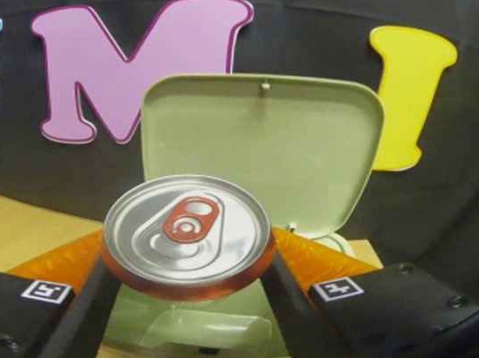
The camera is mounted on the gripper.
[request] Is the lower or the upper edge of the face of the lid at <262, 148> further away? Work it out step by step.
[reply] Normal (right, down, forward): [-0.06, 0.44, -0.90]
Result: the lower edge
